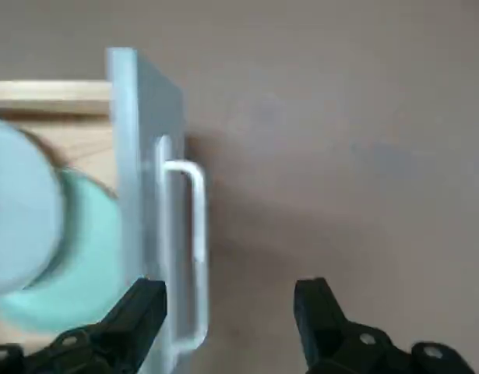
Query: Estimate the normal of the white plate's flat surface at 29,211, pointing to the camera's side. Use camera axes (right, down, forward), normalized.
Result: [0.04, 0.09, -1.00]
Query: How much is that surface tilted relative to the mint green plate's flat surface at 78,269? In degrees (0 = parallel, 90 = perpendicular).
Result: 4°
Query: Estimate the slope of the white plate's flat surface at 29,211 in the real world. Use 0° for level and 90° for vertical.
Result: 5°
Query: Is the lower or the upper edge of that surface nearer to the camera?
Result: upper
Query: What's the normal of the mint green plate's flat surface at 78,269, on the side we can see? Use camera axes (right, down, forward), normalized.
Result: [-0.02, 0.11, -0.99]
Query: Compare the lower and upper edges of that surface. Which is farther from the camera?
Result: lower
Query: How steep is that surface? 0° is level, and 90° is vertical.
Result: 1°
